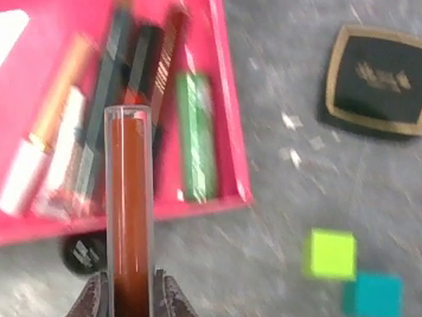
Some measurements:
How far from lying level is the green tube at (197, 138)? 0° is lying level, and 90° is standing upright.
14°

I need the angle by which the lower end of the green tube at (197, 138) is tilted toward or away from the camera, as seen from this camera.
toward by 6°

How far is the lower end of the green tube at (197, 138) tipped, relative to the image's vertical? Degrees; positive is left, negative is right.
-5

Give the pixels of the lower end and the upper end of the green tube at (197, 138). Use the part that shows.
(203, 202) and (192, 72)

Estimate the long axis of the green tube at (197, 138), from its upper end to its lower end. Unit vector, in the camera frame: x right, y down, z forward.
[0.09, 0.99, -0.06]

